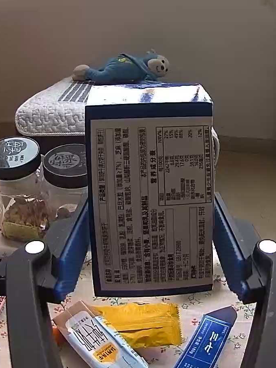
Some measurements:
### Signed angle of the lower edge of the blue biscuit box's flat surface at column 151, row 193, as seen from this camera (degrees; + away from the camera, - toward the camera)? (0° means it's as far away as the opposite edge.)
8

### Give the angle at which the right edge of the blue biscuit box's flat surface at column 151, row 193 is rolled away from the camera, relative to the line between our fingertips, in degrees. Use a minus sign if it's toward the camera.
1

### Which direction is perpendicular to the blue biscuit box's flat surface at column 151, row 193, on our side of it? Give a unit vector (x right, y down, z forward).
x=-0.02, y=0.11, z=-0.99

